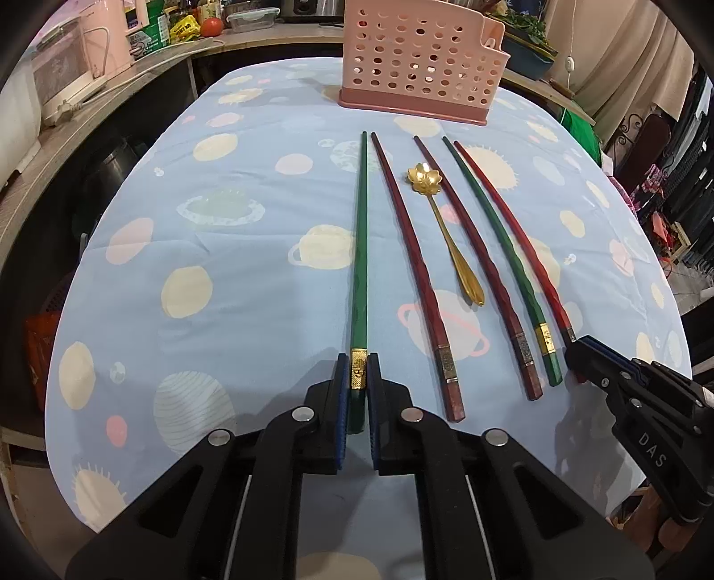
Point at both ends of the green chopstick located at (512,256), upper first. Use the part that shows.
(443,137) and (557,384)

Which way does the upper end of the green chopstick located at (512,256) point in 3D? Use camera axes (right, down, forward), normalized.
x=-0.14, y=-0.87, z=0.46

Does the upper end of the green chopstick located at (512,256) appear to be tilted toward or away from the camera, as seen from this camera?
Away.

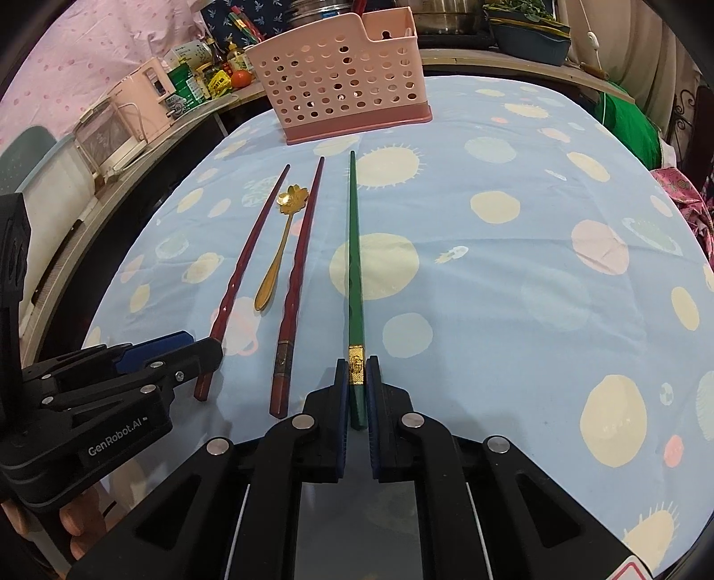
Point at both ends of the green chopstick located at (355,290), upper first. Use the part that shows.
(352,151) and (358,430)

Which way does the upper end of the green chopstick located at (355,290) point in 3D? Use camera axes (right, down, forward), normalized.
x=-0.02, y=-0.80, z=0.60

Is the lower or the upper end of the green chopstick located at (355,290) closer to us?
Lower.

